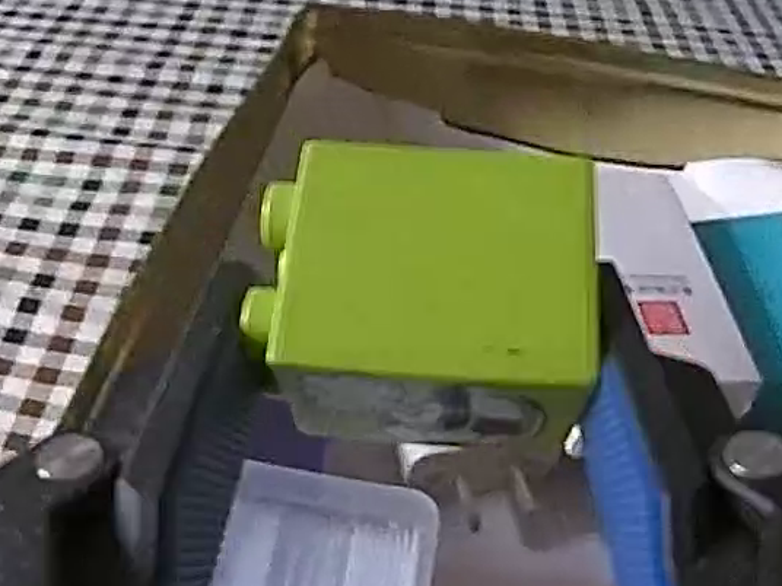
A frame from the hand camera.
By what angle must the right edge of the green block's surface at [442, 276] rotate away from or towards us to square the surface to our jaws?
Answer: turn it away from us by 1 degree
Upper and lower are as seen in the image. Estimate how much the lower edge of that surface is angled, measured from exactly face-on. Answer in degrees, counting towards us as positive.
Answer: 22
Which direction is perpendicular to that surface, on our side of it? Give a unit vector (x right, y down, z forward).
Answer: (-0.02, -0.35, -0.94)
